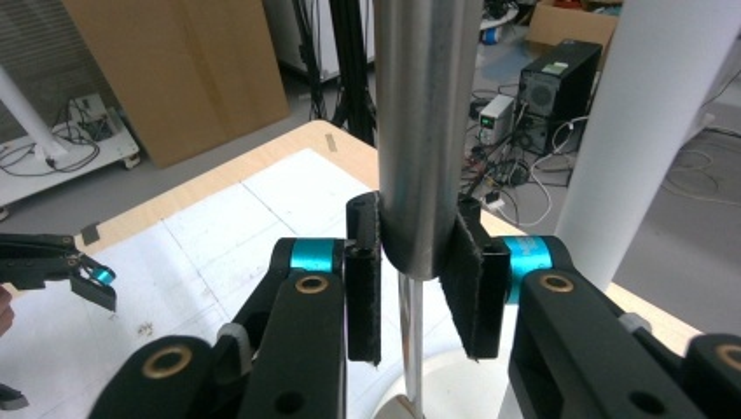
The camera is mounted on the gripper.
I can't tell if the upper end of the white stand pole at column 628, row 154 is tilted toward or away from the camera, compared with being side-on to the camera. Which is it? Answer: toward
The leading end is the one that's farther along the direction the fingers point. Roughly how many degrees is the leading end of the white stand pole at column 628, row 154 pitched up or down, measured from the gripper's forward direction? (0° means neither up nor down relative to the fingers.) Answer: down by 68 degrees
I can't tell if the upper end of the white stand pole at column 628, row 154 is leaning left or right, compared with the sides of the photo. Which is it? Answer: right
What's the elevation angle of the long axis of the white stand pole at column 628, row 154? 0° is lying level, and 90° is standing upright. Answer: 87 degrees
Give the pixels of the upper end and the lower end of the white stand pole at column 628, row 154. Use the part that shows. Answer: column 695, row 0 and column 575, row 278
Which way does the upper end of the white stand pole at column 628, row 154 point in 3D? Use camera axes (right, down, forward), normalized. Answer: (-0.07, -0.76, -0.64)
